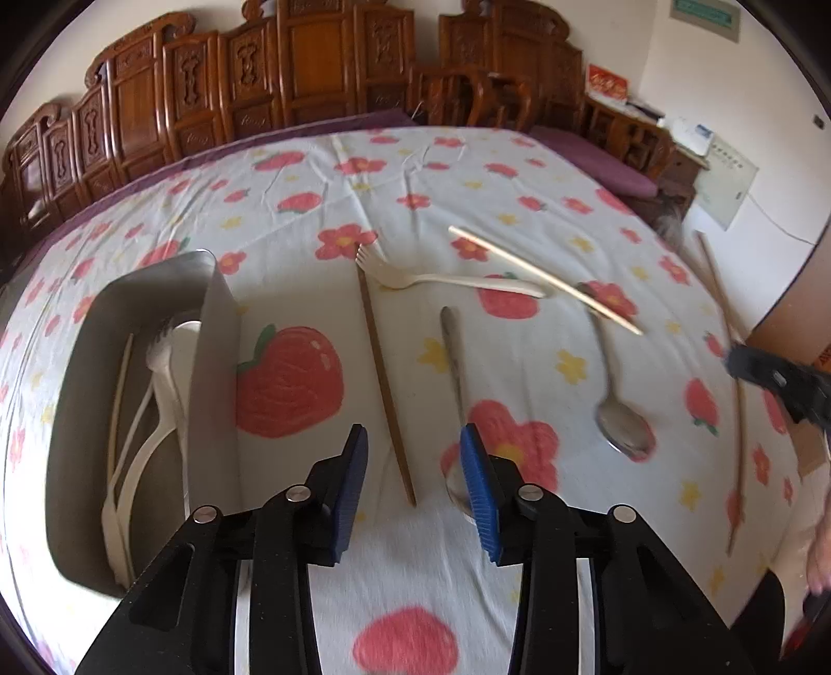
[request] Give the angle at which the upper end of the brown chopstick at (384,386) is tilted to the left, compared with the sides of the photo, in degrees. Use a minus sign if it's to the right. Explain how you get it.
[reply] Ends: upper (359,263); lower (413,507)
Result: 13
